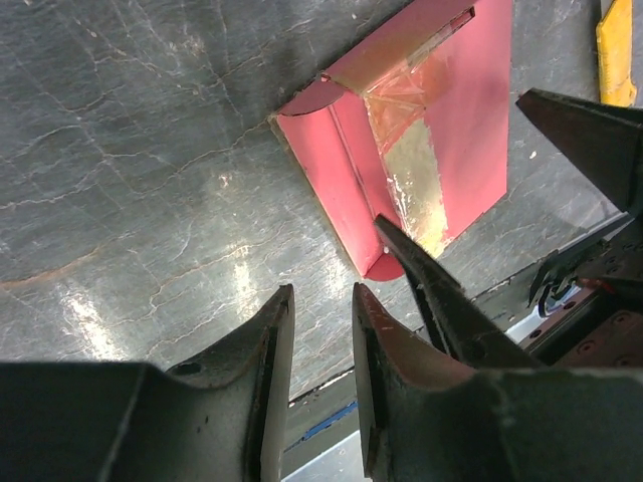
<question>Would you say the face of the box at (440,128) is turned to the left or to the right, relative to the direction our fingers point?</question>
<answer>right</answer>
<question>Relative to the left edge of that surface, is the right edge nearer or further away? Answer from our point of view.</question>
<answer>further away</answer>
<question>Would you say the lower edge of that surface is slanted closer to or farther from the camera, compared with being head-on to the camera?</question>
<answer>farther</answer>
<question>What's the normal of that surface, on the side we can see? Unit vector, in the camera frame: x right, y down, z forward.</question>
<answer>x=0.56, y=0.52, z=-0.65</answer>
